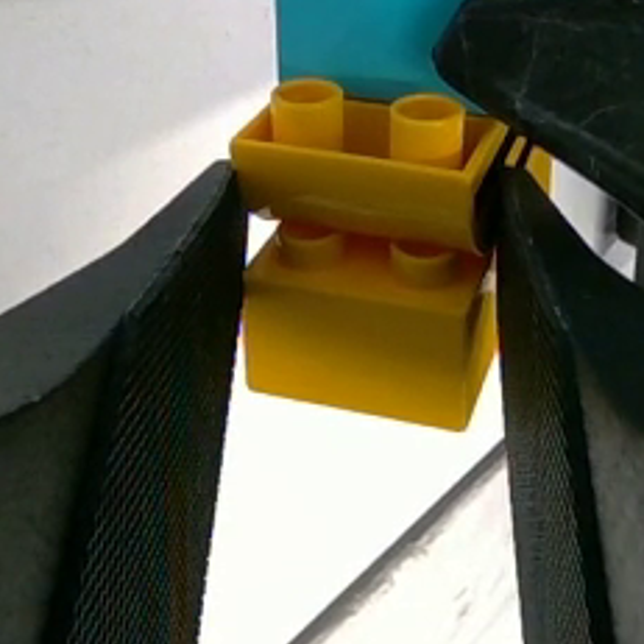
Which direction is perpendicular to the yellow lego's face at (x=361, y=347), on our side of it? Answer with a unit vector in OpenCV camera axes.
x=-0.30, y=0.60, z=-0.74

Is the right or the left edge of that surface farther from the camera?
the left edge

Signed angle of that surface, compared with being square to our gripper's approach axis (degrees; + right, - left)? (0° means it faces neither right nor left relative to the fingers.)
-14

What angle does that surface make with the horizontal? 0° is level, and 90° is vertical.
64 degrees

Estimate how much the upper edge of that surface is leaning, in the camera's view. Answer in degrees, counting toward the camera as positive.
40

